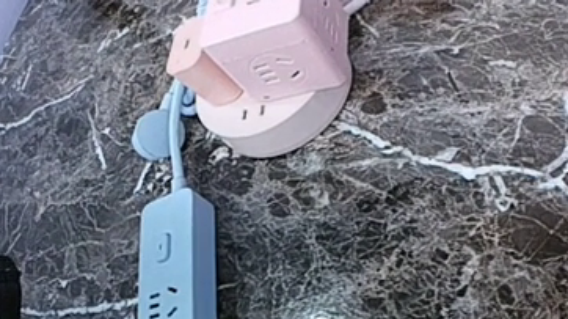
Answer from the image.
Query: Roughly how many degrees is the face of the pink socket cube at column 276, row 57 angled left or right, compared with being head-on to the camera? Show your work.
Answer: Normal (right, down, forward): [-0.09, 0.86, -0.51]
Result: 8° left.
